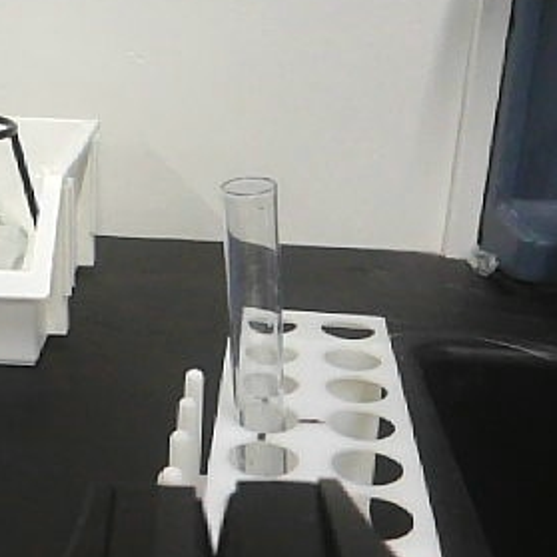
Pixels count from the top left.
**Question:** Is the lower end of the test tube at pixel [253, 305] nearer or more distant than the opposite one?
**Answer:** more distant

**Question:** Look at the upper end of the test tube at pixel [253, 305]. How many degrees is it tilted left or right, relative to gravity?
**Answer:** left by 5°

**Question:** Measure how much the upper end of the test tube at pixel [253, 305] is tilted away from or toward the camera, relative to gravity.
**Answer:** toward by 17°

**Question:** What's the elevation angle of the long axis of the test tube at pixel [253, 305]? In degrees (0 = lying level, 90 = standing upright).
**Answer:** 72°

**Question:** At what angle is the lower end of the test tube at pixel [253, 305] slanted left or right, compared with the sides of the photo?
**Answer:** right by 3°

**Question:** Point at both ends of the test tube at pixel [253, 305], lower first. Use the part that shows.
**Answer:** [260, 432] and [246, 178]

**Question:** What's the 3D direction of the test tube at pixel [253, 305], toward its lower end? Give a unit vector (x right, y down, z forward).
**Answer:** (0.03, 0.80, 0.60)

